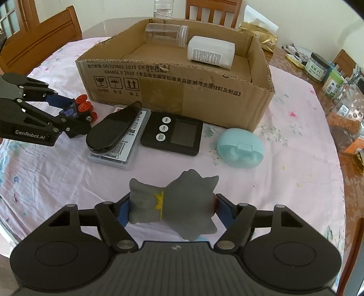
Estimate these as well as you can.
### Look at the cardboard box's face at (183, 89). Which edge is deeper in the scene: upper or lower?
The lower edge.

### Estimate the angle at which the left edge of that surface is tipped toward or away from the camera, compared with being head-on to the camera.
17° away from the camera.

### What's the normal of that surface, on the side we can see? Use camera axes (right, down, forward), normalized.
(-0.25, 0.79, -0.55)

